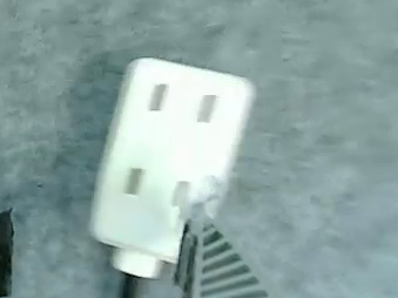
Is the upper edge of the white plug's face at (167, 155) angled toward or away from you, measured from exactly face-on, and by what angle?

0°

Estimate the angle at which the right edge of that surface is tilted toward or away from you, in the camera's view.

1° away from me

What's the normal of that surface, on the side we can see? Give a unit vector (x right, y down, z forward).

x=0.07, y=0.00, z=-1.00

